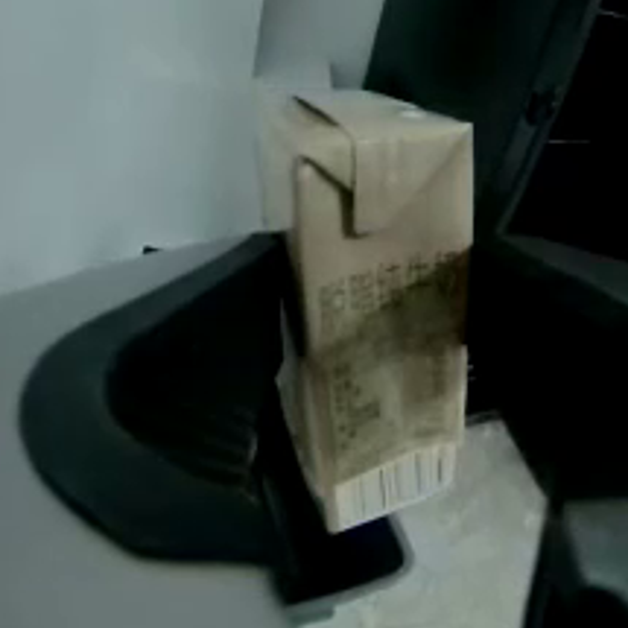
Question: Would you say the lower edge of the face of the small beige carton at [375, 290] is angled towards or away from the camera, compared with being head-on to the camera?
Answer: away

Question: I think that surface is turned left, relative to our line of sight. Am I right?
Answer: nope

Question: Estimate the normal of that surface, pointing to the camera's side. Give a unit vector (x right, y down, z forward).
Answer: [0.19, 0.54, -0.82]

